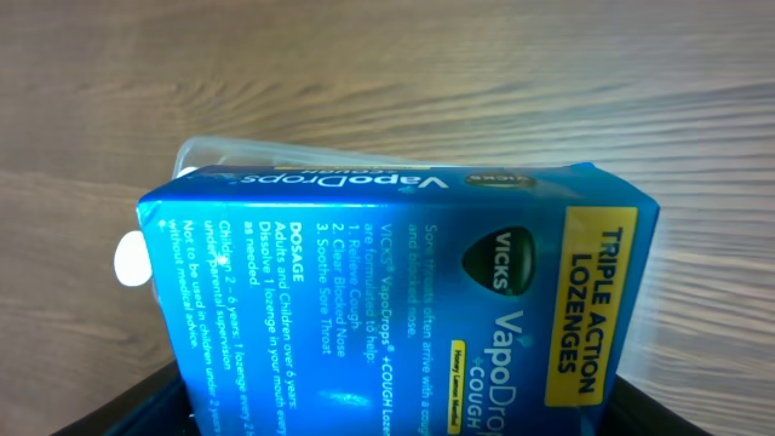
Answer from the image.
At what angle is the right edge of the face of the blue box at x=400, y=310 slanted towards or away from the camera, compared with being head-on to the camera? 3° towards
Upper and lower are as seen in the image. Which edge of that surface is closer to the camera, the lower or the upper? Upper
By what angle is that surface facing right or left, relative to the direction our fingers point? 4° left
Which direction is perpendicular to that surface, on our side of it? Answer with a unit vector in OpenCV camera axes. (-0.07, 0.32, -0.95)
